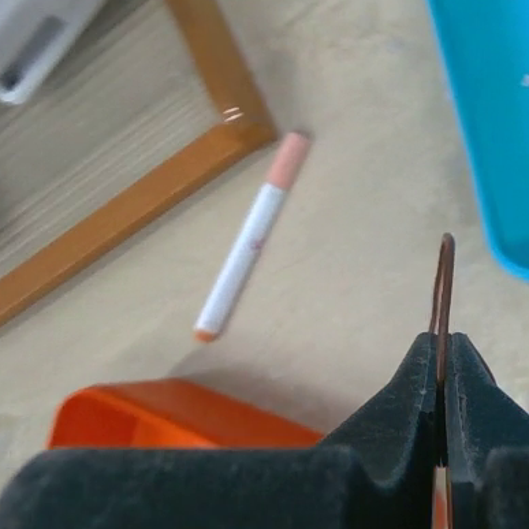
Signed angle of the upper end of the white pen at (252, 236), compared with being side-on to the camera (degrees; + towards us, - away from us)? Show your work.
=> Ends: upper (302, 134); lower (201, 341)
Axis, lower to upper (right, down, forward): (0.42, -0.89, -0.14)
Result: 7
